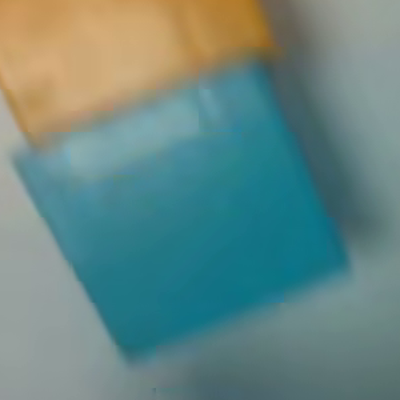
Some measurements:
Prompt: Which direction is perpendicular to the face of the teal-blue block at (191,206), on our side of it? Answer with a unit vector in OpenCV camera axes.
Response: x=-0.08, y=0.14, z=-0.99

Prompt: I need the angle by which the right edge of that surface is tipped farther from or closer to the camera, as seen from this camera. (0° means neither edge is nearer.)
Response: Closer by 6 deg

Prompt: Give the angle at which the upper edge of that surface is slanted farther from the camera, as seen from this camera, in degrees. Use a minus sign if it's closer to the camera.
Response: -9

